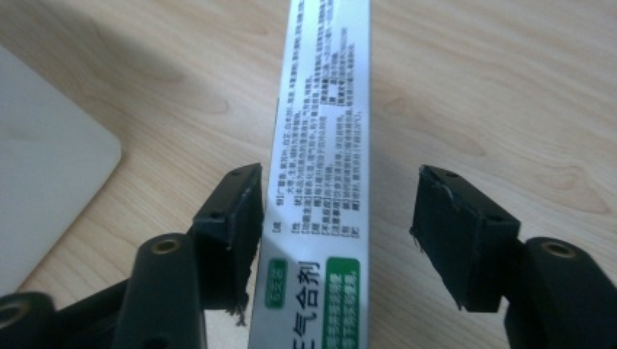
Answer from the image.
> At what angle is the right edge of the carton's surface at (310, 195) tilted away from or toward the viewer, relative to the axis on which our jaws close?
3° toward the viewer.
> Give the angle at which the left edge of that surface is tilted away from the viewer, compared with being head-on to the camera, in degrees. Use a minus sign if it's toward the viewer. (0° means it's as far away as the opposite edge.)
3
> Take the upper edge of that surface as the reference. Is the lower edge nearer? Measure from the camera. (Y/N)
Y
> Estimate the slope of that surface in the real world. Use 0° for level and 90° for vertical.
0°.
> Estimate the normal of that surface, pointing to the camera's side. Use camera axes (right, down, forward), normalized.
[-0.05, -0.35, -0.94]
